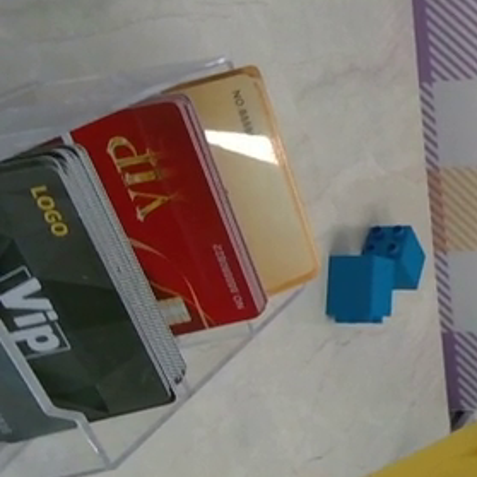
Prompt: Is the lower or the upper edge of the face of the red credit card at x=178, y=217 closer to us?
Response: Upper.

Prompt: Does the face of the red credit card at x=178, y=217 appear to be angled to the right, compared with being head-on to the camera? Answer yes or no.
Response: No.

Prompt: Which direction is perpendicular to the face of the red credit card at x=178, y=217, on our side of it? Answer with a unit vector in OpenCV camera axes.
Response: [-0.11, 0.47, -0.88]

